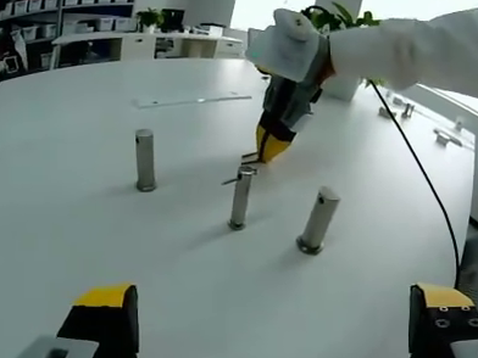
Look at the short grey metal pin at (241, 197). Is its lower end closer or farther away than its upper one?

farther away

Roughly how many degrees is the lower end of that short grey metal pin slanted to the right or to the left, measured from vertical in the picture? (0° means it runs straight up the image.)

left by 9 deg

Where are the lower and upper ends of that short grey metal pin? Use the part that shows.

(236, 230) and (246, 165)

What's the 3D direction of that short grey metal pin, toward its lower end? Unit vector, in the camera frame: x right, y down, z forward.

[-0.12, 0.83, 0.55]

